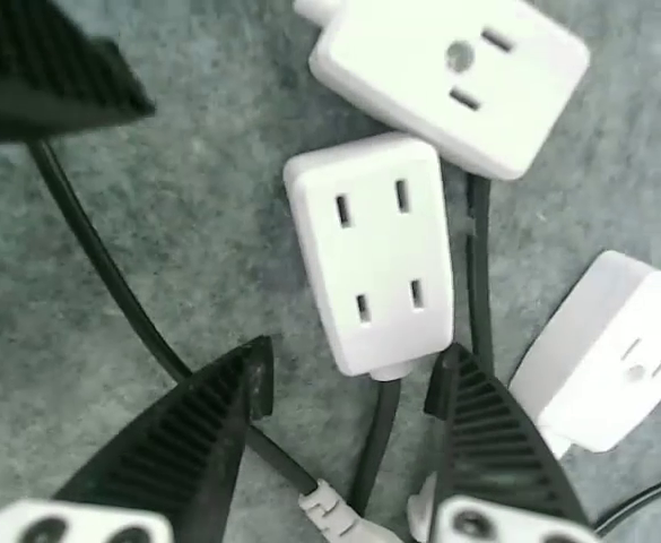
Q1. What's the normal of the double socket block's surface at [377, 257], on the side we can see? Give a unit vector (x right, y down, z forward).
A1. [0.23, 0.32, -0.92]

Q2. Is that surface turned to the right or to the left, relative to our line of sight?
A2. right

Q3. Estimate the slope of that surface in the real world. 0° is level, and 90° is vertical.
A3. 5 degrees

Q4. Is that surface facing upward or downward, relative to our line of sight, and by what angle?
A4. down by 18 degrees

